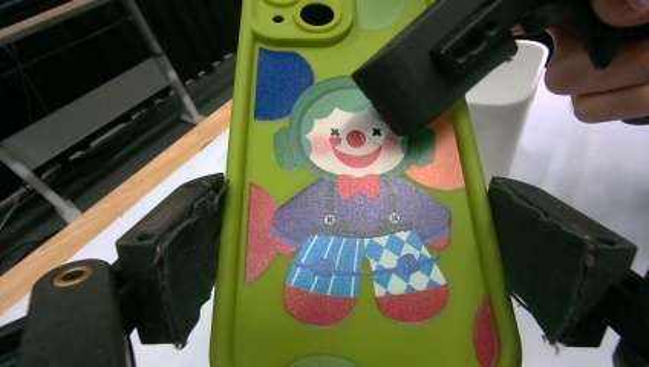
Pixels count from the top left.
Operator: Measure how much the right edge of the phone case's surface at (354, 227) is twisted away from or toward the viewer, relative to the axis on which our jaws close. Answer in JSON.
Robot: {"direction": "away", "degrees": 2}
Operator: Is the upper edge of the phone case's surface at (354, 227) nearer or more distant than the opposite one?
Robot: More distant.
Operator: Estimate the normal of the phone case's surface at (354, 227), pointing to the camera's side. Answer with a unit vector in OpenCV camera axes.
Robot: (0.04, -0.37, -0.93)
